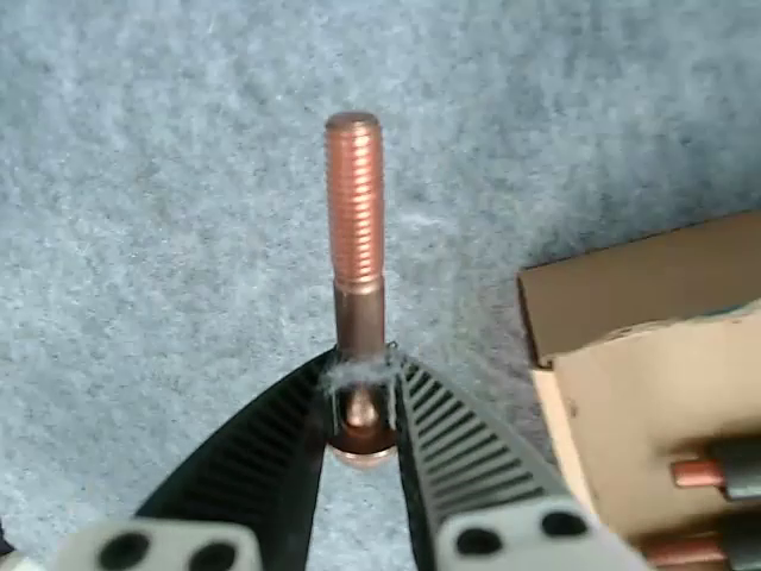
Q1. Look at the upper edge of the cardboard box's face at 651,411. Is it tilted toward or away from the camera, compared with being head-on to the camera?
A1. Toward the camera.

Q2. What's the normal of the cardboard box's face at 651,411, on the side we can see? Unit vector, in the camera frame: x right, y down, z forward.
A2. (-0.15, 0.38, -0.91)

